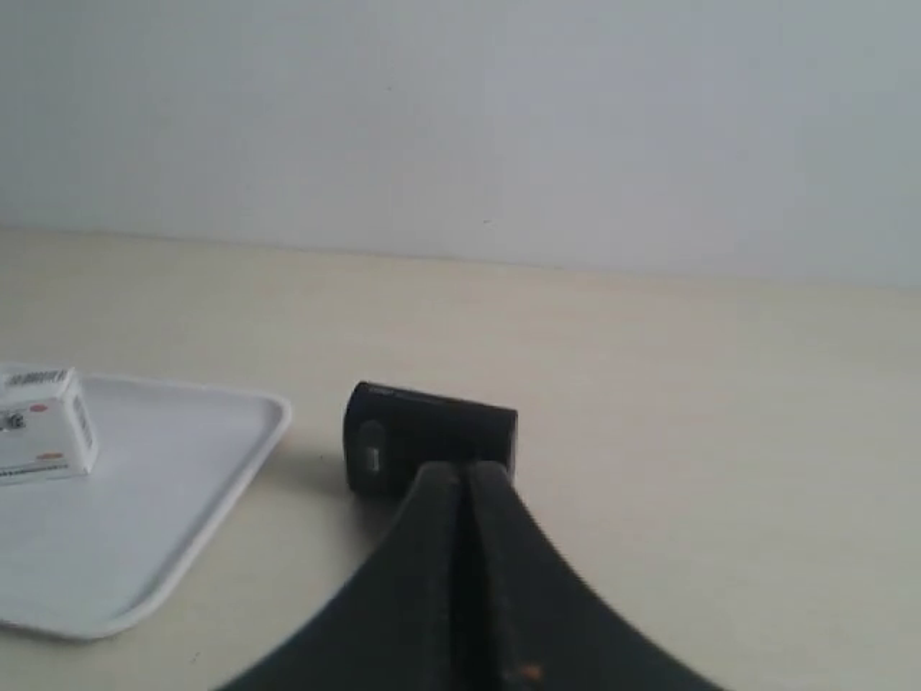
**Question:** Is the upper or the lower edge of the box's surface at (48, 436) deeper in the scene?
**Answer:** the lower edge

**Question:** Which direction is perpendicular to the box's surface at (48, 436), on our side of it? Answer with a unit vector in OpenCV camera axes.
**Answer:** (0.21, 0.52, -0.83)

